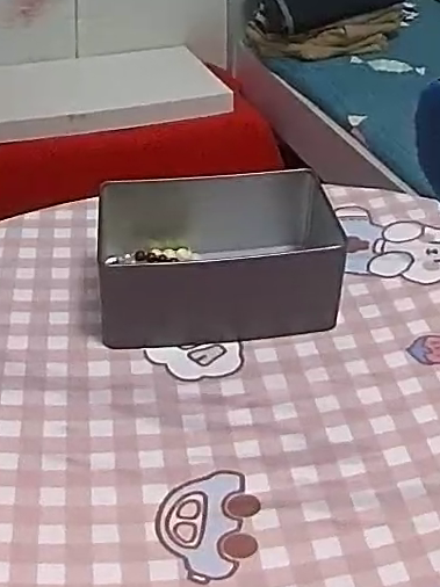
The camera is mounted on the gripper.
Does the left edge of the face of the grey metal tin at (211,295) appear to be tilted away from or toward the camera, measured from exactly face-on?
toward the camera
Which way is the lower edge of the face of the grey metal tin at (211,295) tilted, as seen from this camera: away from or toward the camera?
away from the camera
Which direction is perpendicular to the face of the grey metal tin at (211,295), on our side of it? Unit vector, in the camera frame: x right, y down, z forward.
(0.13, 0.64, -0.76)
